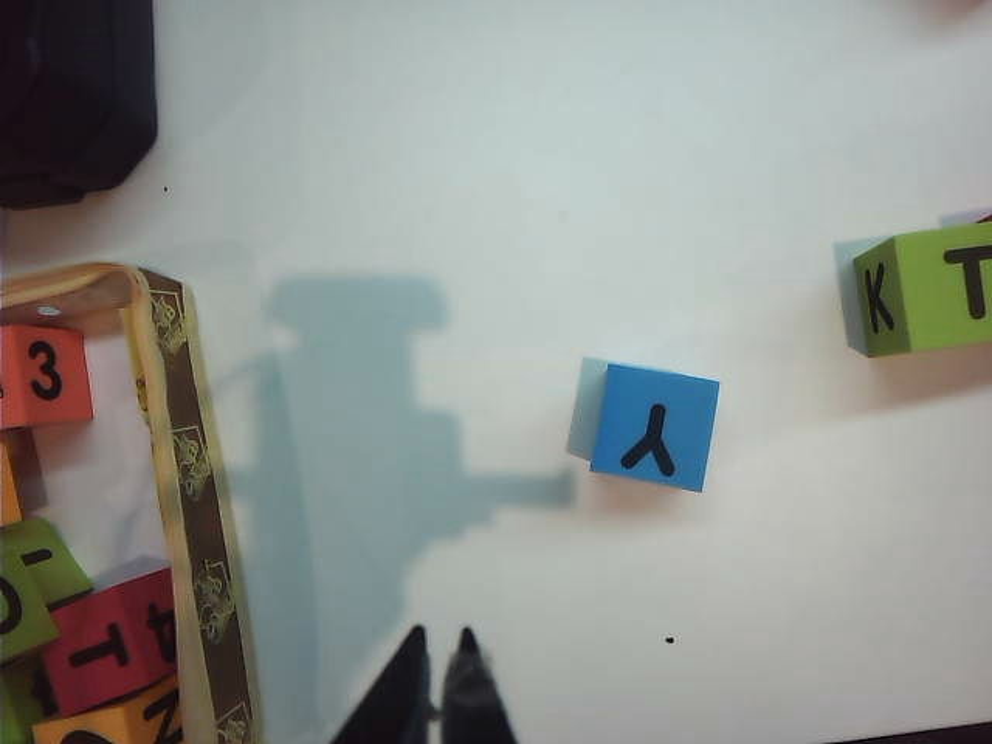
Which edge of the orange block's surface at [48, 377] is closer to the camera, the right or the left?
Left
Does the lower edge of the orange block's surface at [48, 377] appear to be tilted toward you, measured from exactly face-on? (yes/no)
Yes
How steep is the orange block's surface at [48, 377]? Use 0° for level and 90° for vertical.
90 deg
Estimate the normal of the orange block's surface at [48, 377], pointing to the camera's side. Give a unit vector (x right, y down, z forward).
x=0.98, y=-0.16, z=-0.14
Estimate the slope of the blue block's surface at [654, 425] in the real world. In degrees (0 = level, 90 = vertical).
0 deg
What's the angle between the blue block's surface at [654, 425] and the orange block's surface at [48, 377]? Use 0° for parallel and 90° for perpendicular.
90 deg
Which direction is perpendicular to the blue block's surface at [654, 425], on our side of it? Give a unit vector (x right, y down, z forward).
x=-0.15, y=-0.04, z=-0.99
